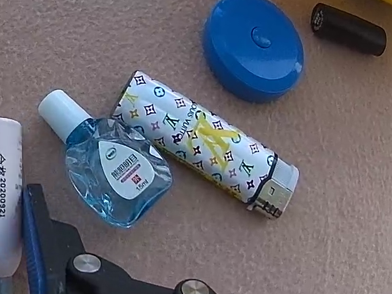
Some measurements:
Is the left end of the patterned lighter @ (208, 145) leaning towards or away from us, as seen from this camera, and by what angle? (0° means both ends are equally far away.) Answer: 12° towards us
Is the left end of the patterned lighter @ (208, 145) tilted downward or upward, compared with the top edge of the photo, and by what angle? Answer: 33° upward
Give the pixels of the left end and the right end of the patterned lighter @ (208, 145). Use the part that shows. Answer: (122, 92) and (290, 201)
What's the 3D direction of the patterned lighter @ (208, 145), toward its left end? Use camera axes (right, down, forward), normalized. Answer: (-0.84, -0.51, -0.17)
